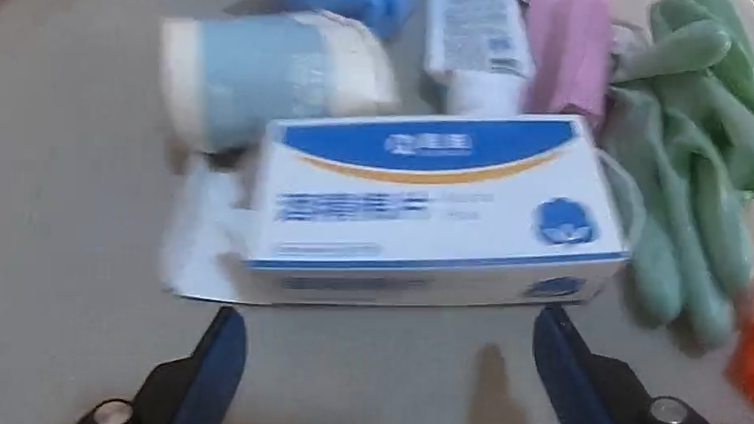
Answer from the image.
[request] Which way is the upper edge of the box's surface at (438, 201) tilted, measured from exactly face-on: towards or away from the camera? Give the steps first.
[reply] Normal (right, down, forward): x=0.00, y=-0.54, z=-0.84
Result: away
